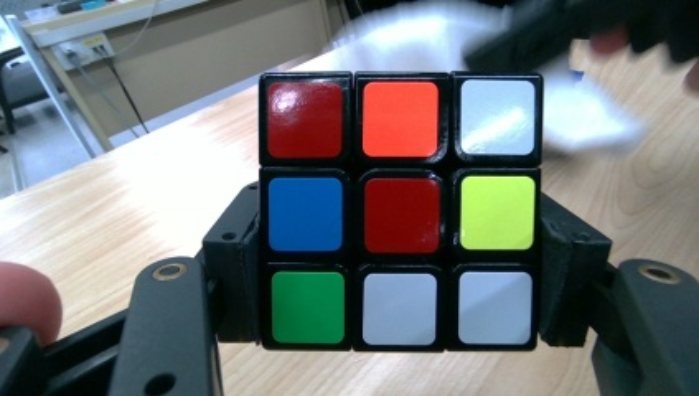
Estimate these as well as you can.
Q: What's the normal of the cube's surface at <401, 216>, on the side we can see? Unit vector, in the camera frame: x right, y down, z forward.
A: (-0.05, 0.10, -0.99)
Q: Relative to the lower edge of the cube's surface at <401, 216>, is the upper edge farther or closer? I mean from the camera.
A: Closer.
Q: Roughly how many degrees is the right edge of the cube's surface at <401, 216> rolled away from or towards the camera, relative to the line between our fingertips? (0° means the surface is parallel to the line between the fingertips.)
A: 3° towards.
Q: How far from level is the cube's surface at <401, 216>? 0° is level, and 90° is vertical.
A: 58°.
